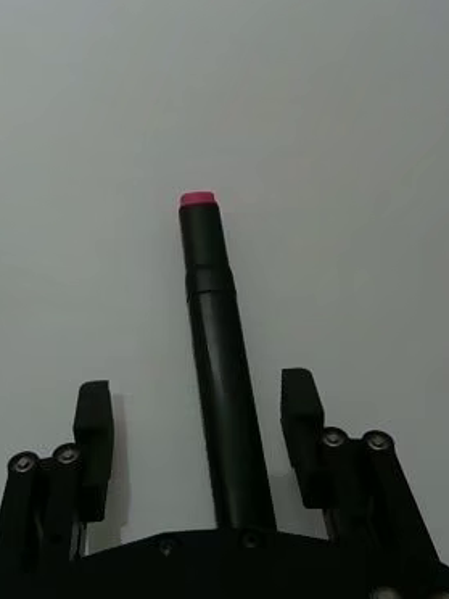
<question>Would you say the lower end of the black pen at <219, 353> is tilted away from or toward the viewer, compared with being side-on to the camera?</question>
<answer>Toward</answer>
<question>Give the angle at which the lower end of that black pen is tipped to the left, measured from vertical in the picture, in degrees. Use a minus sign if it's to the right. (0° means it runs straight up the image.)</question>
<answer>-8</answer>
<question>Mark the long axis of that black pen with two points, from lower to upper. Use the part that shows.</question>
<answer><244, 532> and <197, 191></answer>
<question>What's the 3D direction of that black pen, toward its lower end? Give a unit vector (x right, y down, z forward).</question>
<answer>(0.13, 0.91, -0.40)</answer>
